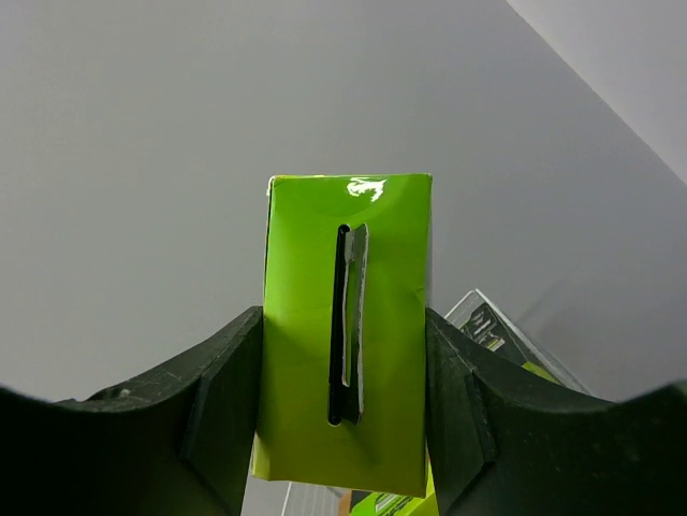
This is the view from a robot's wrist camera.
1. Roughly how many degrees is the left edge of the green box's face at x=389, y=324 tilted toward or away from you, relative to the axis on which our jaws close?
away from me by 10 deg
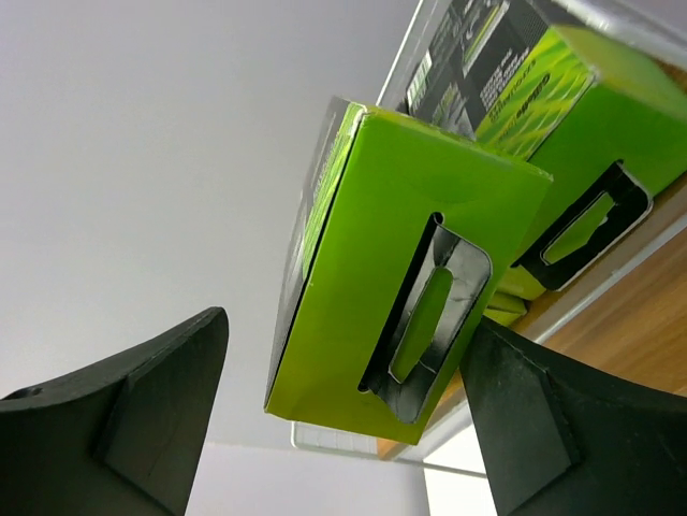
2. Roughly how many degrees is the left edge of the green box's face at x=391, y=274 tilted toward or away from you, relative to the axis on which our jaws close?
away from me by 1 deg
